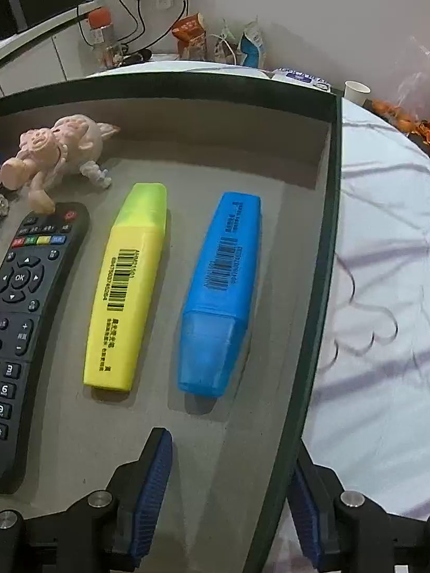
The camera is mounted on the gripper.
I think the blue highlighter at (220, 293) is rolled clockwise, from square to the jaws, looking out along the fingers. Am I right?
yes
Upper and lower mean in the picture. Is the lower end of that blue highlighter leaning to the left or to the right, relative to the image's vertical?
to the left
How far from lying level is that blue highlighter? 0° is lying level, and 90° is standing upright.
1°
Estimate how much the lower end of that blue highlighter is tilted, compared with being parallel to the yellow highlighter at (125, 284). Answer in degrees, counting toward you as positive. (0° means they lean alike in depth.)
5
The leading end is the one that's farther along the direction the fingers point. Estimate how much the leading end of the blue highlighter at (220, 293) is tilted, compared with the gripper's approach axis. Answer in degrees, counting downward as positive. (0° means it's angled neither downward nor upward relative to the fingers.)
-58
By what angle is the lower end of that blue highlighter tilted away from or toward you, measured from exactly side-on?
toward me by 32°
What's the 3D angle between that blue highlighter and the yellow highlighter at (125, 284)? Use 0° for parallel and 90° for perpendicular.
7°
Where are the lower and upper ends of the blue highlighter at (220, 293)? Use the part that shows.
(199, 394) and (243, 193)
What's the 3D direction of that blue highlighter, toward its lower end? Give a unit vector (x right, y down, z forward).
[-0.19, 0.85, -0.49]
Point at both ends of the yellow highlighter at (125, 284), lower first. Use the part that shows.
(105, 388) and (153, 181)
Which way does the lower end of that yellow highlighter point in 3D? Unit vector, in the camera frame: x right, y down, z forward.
[-0.12, 0.90, -0.41]
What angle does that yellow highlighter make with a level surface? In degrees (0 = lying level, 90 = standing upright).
5°
